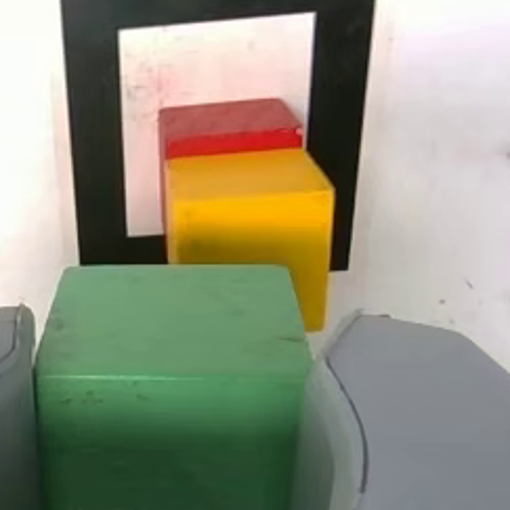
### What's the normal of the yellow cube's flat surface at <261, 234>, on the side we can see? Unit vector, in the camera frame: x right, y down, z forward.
(0.10, 0.30, -0.95)

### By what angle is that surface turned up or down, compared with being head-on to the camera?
Down by 16°.

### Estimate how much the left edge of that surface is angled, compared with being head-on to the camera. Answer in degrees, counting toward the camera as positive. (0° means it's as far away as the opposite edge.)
6

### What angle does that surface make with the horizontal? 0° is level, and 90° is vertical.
6°.

